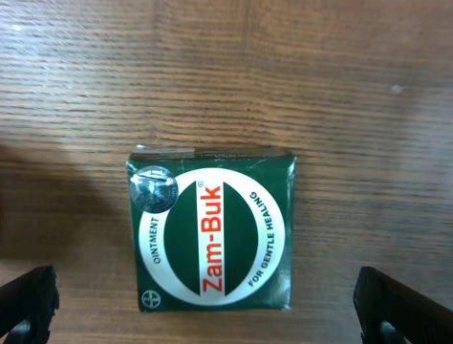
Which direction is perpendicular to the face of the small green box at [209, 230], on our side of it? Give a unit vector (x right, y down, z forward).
(0.08, 0.19, -0.98)

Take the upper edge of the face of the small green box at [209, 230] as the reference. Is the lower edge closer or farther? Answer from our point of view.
Farther.

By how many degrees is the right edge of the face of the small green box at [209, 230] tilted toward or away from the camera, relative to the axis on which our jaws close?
Away from the camera by 1 degree.

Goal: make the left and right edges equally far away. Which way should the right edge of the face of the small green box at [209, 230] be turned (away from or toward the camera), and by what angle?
Turn it toward the camera by 2 degrees.

